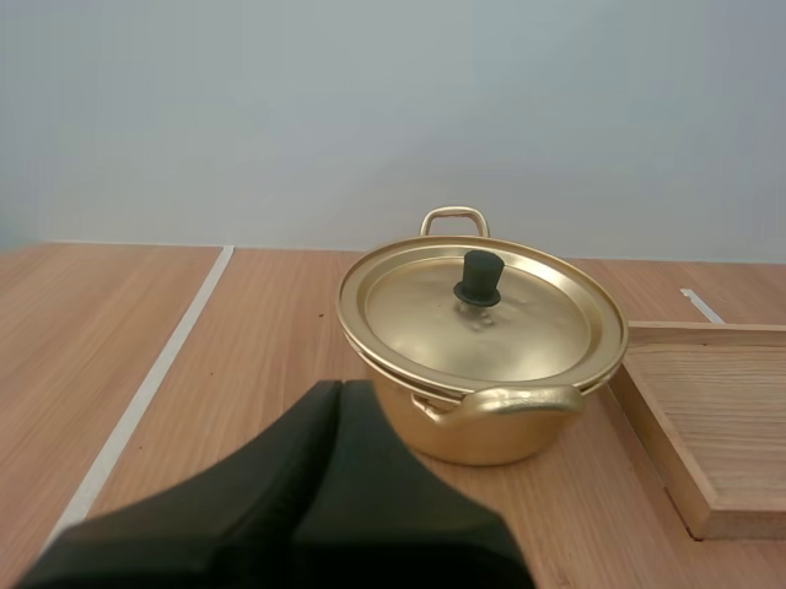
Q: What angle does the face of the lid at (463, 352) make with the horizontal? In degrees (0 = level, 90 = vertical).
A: 0 deg.
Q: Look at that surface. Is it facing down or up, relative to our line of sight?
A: Up.
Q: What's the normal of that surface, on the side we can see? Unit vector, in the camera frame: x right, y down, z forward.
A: [0.04, -0.84, -0.54]
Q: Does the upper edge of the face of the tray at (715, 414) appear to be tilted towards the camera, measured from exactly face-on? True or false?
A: False.
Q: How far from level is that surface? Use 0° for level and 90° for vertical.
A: 0 deg.
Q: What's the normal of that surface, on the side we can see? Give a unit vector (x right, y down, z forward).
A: [0.04, -0.85, -0.53]
